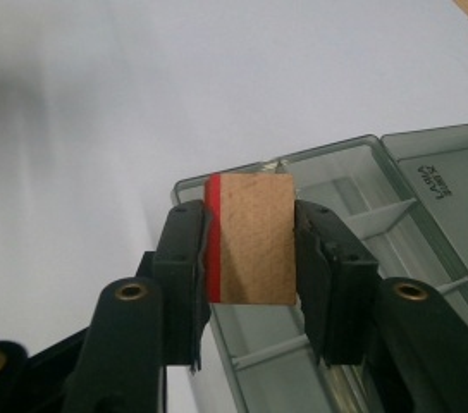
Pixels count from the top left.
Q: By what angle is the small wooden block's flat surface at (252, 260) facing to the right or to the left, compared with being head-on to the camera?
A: 4° right
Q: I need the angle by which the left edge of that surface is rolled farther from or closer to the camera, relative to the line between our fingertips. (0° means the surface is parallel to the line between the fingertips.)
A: 2° farther
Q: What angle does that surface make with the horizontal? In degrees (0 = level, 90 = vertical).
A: 38°
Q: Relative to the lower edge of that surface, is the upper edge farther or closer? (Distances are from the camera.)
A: Closer
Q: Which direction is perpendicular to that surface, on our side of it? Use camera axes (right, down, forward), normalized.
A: [0.03, 0.16, -0.99]
